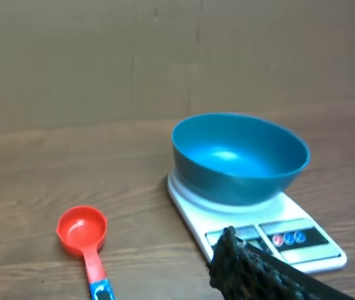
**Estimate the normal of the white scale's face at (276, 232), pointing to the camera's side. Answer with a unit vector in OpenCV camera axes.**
[0.15, -0.78, -0.61]

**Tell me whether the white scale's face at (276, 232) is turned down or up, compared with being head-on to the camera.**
up

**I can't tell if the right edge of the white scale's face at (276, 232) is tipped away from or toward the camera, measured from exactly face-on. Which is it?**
away from the camera

